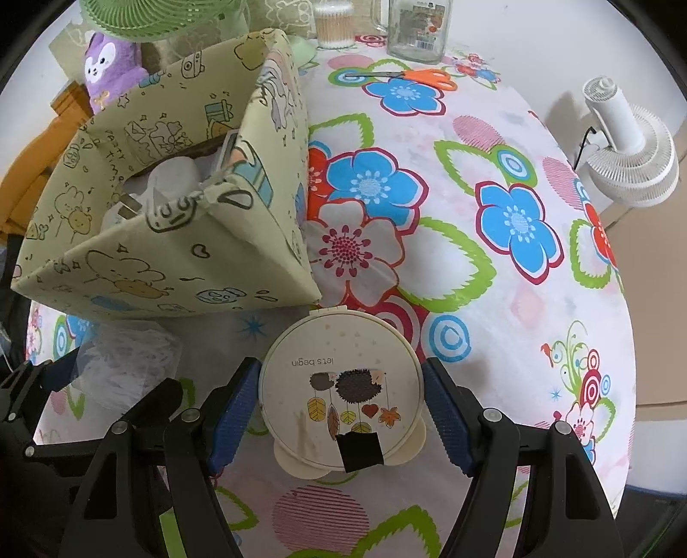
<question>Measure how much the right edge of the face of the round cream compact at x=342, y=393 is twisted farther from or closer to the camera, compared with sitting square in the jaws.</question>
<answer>Closer by 1 deg</answer>
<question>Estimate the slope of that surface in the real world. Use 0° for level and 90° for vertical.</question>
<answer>3 deg</answer>
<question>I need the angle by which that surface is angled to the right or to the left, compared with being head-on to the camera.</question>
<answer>Left by 1 deg</answer>
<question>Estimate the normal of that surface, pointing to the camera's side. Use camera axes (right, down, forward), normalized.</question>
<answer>x=-0.01, y=-0.36, z=-0.93</answer>
